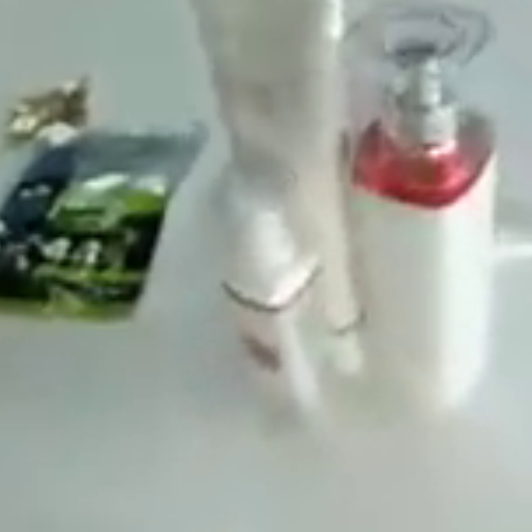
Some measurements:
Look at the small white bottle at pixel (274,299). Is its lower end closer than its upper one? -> No
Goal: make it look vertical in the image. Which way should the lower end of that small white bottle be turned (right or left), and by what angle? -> Turn it left by 11°
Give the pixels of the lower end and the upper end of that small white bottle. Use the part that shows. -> (299,421) and (249,176)
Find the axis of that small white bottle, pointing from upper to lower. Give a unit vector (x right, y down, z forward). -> [0.15, 0.77, 0.62]
